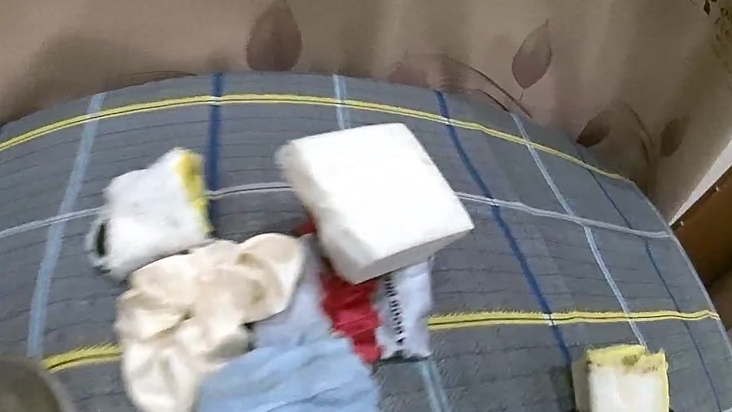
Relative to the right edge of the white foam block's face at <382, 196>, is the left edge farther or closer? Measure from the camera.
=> Closer.
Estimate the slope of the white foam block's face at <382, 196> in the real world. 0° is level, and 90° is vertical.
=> 15 deg.
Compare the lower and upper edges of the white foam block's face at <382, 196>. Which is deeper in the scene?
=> Upper.
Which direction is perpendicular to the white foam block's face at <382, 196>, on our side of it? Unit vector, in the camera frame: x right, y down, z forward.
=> x=0.39, y=-0.54, z=-0.74
